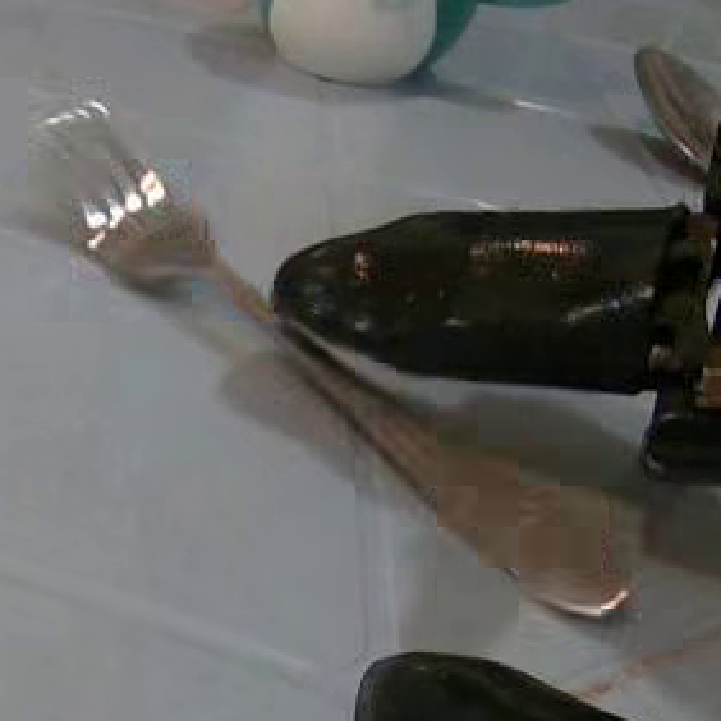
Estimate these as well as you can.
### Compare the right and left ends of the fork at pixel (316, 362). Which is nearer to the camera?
the right end

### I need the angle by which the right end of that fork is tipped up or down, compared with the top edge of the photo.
down by 38°

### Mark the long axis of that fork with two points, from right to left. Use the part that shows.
(624, 602) and (29, 140)

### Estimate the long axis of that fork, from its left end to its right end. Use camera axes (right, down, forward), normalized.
(0.69, 0.55, -0.47)

